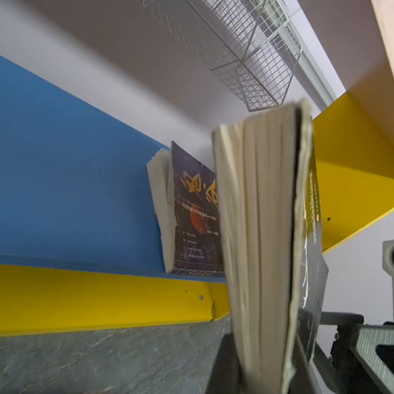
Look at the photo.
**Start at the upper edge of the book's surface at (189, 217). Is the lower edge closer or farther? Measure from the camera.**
closer

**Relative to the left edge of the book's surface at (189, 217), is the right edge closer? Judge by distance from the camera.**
nope

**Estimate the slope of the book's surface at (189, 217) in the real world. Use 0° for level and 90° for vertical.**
14°

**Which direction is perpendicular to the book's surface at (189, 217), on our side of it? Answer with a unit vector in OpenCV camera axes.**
(0.69, -0.35, -0.64)

